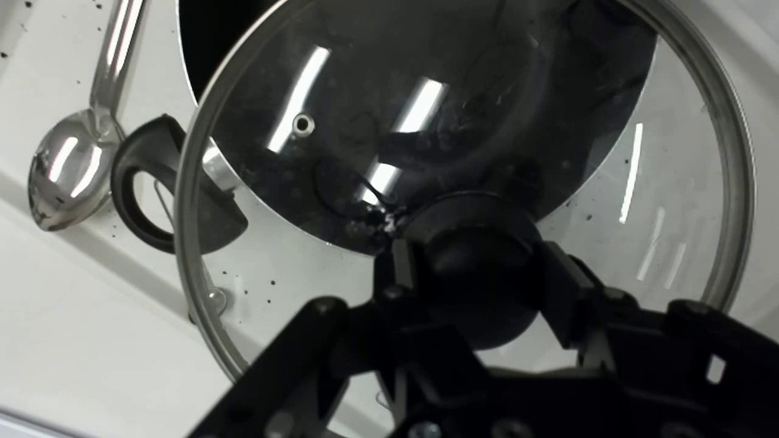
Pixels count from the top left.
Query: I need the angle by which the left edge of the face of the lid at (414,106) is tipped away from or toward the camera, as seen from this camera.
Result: 3° toward
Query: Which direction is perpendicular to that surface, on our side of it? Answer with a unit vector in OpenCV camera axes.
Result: x=0.00, y=0.29, z=-0.96
